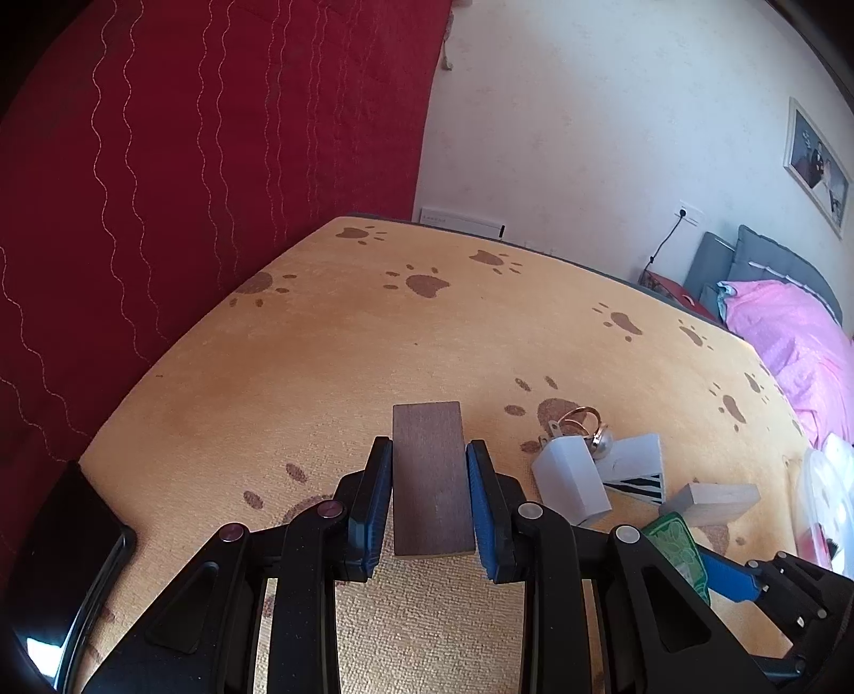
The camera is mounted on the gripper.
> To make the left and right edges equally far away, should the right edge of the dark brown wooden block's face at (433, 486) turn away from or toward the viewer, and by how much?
turn it away from the viewer by 2°
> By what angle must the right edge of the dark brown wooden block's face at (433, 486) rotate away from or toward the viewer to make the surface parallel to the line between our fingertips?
turn it away from the viewer by 4°
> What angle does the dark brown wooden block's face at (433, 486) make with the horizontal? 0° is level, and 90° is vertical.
20°
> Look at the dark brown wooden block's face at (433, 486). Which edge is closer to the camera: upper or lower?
the lower edge
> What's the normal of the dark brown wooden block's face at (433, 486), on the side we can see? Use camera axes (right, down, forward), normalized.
[-0.05, -0.56, -0.82]
